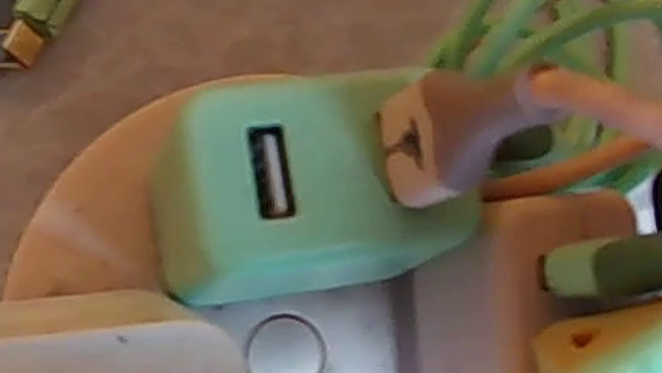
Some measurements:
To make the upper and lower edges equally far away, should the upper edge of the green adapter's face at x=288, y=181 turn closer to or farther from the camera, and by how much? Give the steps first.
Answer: Normal (right, down, forward): (0.28, -0.07, -0.96)
Result: turn it 4 deg closer to the camera
